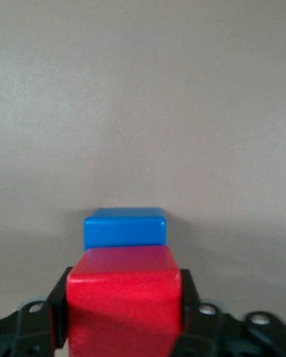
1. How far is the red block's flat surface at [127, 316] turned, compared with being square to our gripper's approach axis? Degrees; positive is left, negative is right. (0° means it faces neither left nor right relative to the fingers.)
-2
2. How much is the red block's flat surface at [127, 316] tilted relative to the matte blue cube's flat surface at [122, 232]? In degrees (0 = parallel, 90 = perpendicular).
3°
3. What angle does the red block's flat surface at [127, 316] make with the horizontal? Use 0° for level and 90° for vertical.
3°
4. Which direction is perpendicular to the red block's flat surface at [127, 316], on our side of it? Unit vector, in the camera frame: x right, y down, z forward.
(0.02, 0.01, -1.00)
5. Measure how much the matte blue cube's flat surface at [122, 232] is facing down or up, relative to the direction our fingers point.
9° up
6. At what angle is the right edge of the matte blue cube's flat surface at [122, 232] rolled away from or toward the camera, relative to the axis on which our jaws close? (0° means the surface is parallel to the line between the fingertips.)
0°
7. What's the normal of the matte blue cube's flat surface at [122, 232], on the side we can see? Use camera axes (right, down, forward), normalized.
(-0.01, -0.04, -1.00)
